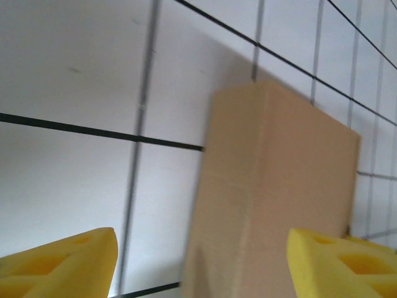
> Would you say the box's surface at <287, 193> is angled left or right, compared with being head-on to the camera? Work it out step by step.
Normal (right, down, forward): x=0.60, y=0.05, z=-0.80
Result: right
